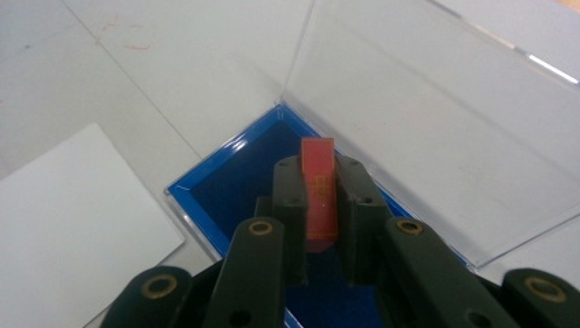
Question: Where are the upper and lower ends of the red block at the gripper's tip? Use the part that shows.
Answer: (316,137) and (325,251)

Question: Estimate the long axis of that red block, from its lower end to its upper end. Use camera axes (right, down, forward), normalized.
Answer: (-0.03, -0.91, 0.42)

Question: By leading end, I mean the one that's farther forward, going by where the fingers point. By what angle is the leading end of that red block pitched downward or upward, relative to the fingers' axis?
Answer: Upward by 48 deg.

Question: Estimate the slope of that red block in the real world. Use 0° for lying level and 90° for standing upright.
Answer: 1 deg.

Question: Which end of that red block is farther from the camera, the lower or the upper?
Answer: The upper end.

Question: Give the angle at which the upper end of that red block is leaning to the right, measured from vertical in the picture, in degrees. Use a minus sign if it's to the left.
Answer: -5

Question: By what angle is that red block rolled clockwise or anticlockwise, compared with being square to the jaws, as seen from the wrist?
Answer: Anticlockwise by 3 deg.

